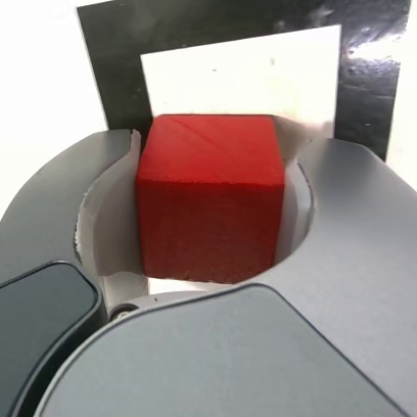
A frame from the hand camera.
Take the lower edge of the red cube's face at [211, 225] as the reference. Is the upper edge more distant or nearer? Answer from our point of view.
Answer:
Nearer.
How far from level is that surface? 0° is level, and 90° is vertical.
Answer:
7°.
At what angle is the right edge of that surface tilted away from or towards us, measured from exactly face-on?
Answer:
Towards by 4°.
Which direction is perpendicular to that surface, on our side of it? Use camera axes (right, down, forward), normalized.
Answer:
x=-0.06, y=0.55, z=-0.83
